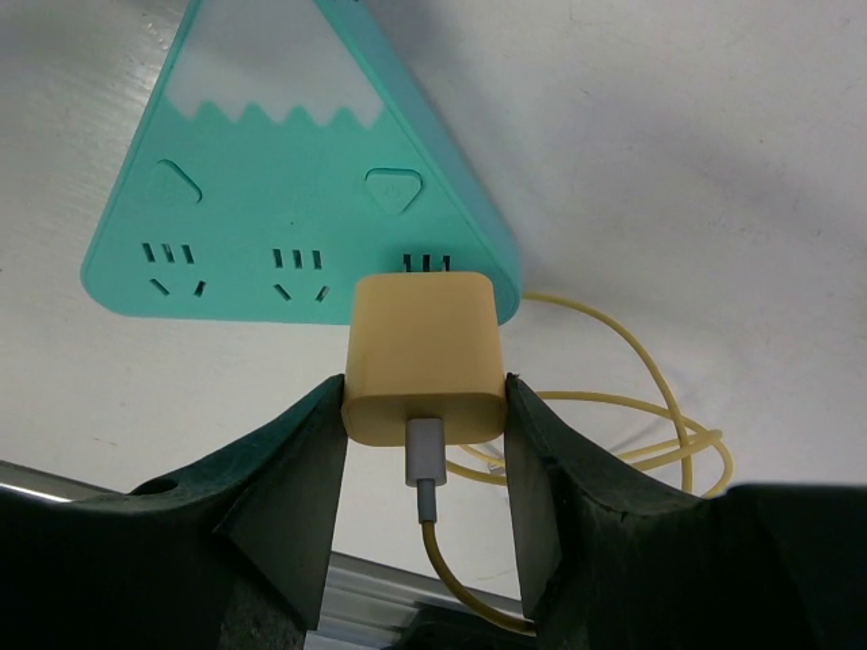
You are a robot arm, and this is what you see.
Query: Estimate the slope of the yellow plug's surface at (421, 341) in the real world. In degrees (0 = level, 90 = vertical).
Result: 68 degrees.
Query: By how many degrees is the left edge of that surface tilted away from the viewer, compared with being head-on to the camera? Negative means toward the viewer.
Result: 4
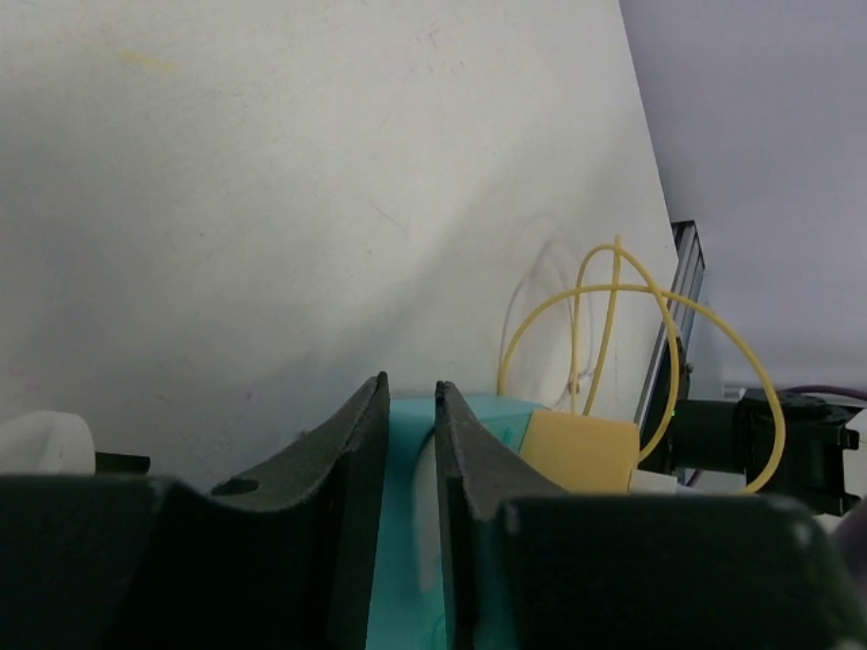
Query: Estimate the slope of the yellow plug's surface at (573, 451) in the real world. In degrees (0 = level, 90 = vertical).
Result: 76 degrees.
